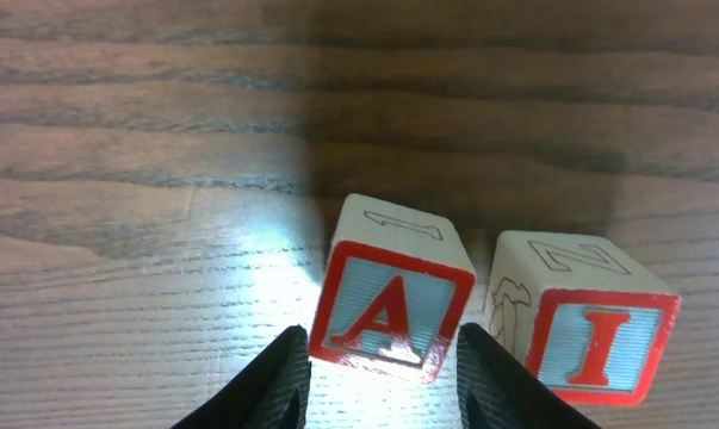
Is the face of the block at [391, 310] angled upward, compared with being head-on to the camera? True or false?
False
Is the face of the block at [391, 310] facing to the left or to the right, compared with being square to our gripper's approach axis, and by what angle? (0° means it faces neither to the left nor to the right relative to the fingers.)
Left by 1 deg
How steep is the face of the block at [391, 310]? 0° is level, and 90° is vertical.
4 deg
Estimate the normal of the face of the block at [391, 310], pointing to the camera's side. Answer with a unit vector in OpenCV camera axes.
(-0.07, 0.27, -0.96)
